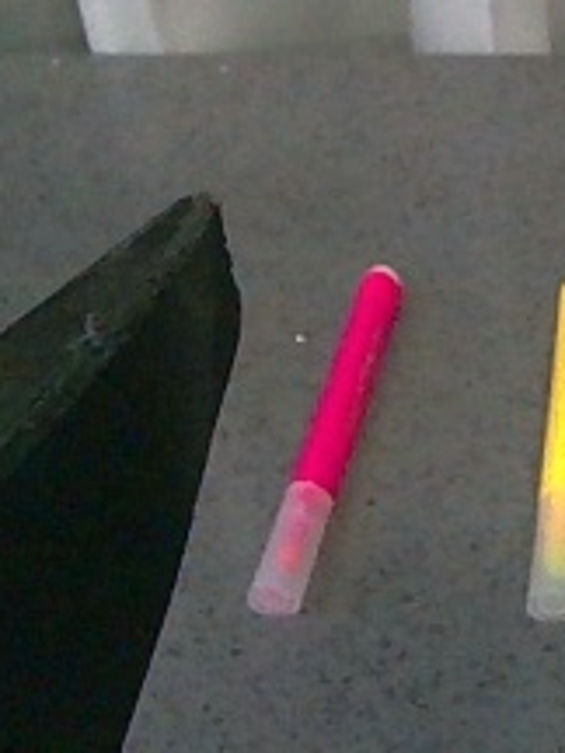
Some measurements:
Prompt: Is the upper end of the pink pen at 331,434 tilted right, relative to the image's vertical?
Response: Yep.

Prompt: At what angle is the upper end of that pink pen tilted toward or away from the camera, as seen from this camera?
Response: 36 deg away from the camera.

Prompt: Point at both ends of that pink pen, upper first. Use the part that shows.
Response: 389,268 and 268,615

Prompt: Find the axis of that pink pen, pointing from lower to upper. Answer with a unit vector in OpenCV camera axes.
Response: (0.28, -0.75, 0.60)

